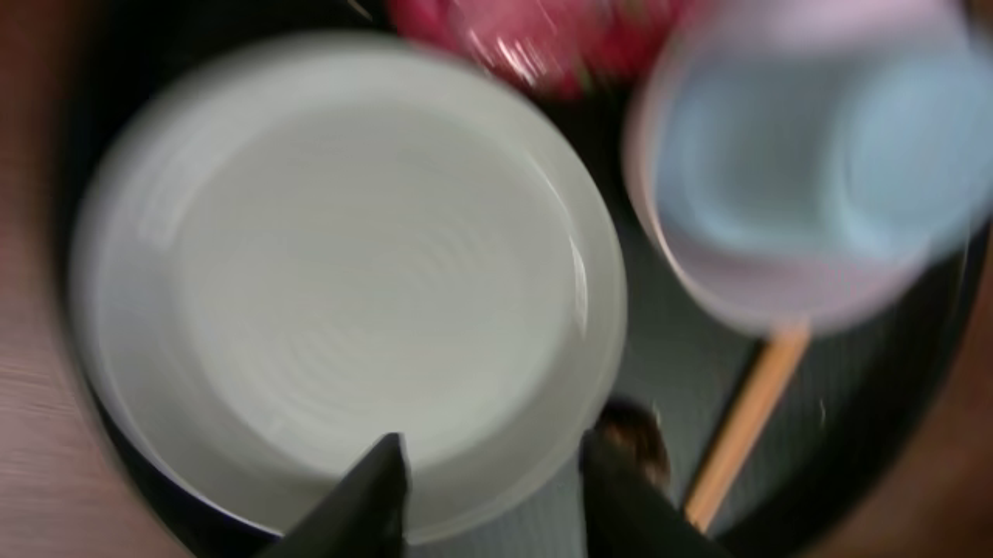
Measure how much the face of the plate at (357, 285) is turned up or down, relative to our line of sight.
15 deg down

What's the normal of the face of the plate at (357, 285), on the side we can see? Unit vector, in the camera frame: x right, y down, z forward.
(0.17, 0.25, -0.95)

